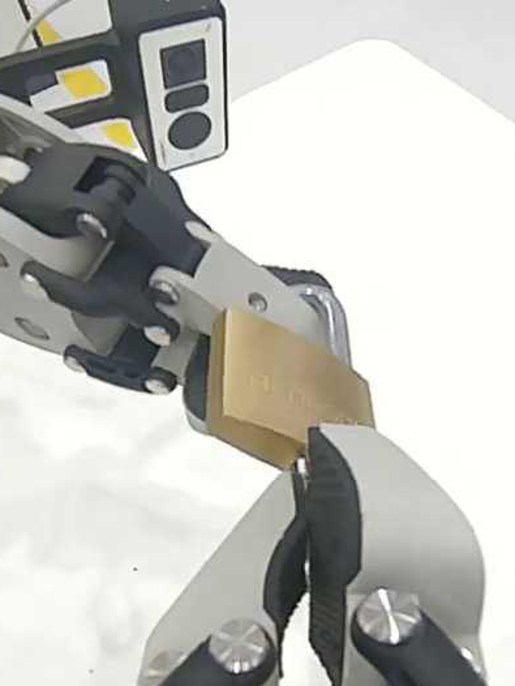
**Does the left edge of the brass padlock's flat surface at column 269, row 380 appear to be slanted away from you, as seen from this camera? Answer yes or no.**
No.

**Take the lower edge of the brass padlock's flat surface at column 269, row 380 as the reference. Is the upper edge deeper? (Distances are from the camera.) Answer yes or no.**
Yes.

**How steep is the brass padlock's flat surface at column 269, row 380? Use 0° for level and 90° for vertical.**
43°.

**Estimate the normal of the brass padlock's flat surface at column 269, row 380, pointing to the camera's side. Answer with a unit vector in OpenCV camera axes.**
x=0.51, y=-0.42, z=-0.75

